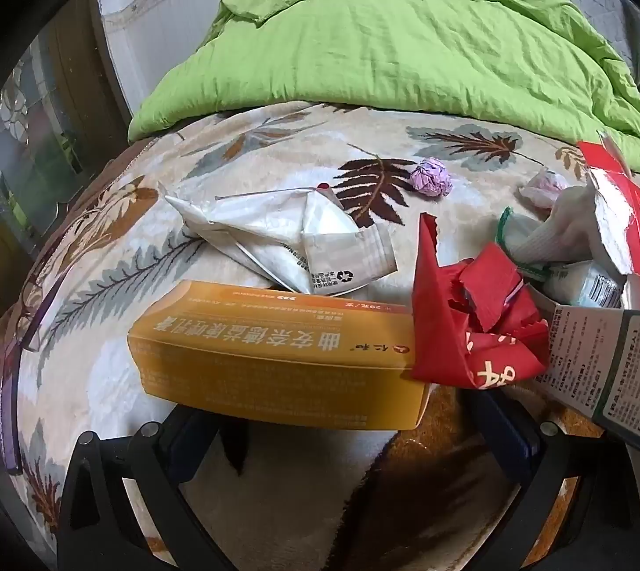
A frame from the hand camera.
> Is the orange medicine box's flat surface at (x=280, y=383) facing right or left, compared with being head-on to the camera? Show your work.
Normal (right, down, forward): (-0.10, 0.23, -0.97)
Result: left
